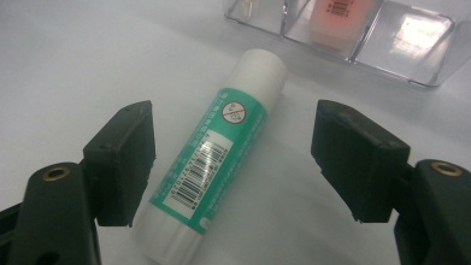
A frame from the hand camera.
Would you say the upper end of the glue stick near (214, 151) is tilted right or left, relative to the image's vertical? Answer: right
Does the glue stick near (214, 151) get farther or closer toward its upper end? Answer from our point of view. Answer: farther
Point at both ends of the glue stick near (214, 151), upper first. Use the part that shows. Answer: (271, 53) and (152, 258)
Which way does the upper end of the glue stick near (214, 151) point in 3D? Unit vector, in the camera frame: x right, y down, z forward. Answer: (0.46, -0.81, 0.37)
